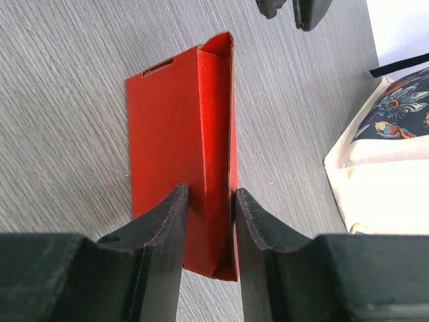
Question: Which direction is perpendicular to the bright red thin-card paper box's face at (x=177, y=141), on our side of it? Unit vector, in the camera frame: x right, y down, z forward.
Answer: [-0.69, 0.06, -0.72]

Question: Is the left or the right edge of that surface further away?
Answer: Left

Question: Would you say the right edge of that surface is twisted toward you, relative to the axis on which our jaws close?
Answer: Yep

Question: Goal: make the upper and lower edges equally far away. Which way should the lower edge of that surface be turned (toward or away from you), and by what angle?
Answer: Turn it 1° toward me

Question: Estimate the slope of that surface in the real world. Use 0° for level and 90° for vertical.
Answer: 83°

